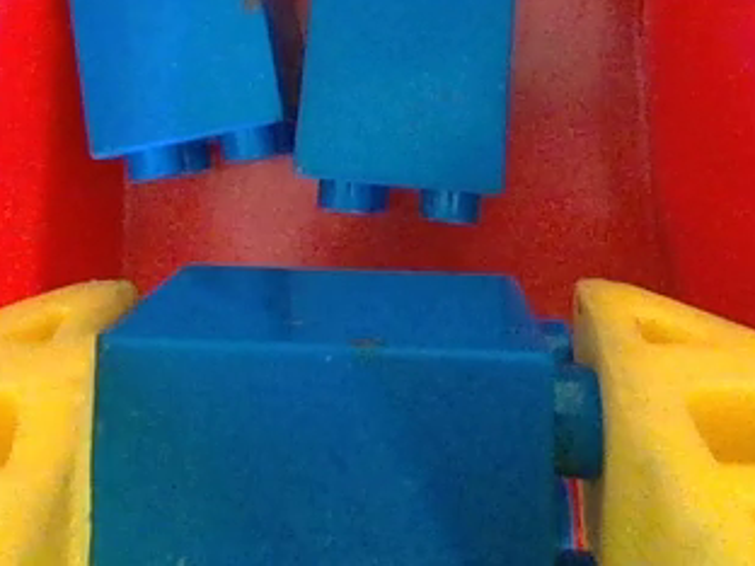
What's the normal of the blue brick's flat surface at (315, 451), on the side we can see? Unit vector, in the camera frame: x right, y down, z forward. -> x=0.01, y=0.19, z=-0.98
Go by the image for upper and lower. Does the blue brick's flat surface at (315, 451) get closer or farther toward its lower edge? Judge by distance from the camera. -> farther
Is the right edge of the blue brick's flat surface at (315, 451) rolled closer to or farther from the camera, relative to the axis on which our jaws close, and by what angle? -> 1 degree closer to the camera
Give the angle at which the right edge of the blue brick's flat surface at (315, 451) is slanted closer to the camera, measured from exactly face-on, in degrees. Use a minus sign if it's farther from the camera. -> 3
